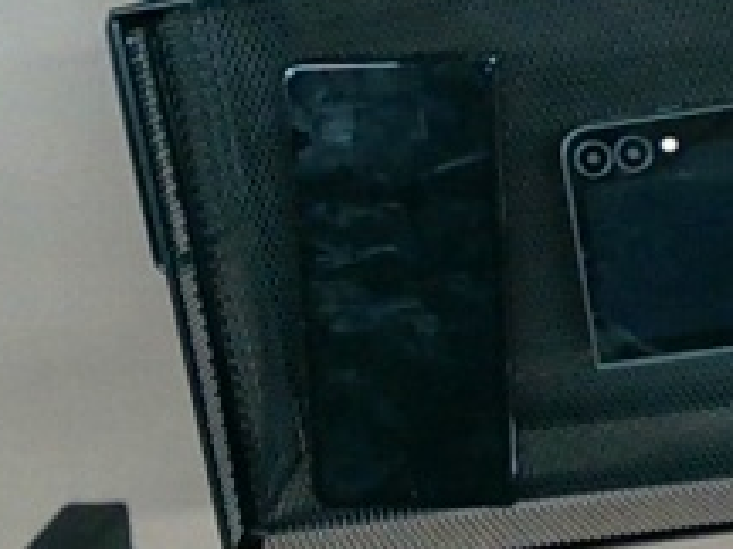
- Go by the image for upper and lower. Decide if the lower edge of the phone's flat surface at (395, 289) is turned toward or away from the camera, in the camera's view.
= away from the camera
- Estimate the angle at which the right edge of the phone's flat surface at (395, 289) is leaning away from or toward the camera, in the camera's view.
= 12 deg toward the camera
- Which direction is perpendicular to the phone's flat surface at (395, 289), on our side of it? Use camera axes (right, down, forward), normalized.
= x=-0.21, y=0.30, z=-0.93
